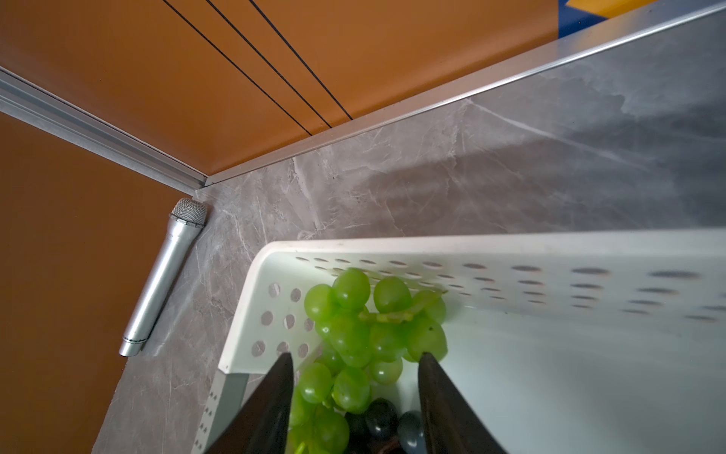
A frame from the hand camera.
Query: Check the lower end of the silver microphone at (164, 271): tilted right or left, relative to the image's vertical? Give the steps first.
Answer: Ends: lower (126, 356); upper (195, 200)
Result: left
